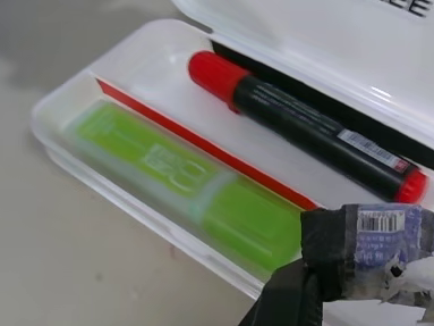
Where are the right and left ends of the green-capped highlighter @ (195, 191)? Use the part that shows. (295, 255) and (77, 115)
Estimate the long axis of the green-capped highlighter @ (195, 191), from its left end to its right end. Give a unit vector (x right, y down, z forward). [0.69, 0.42, -0.58]
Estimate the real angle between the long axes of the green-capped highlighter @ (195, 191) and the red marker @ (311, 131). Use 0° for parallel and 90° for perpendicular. 3 degrees.
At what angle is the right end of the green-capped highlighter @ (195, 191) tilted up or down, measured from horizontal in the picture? Down by 33 degrees.
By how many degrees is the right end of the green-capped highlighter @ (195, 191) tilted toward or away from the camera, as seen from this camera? Toward the camera by 39 degrees.
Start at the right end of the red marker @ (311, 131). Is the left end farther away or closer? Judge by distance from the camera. Farther away.
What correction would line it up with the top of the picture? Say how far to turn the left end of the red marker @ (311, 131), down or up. Turn it down by 31 degrees.
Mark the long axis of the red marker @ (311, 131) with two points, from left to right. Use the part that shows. (190, 58) and (421, 197)
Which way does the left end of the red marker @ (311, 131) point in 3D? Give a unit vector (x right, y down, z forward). [-0.67, -0.47, 0.57]
